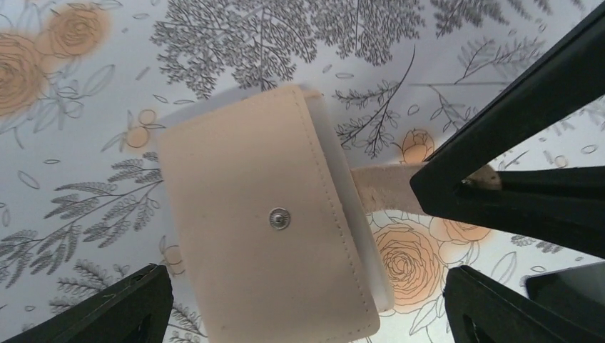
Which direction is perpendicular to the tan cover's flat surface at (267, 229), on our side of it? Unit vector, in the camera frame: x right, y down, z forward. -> (-0.13, -0.12, -0.98)
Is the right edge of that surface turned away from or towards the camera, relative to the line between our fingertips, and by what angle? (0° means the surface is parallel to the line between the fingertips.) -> Towards by 6°
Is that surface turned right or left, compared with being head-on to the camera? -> Left
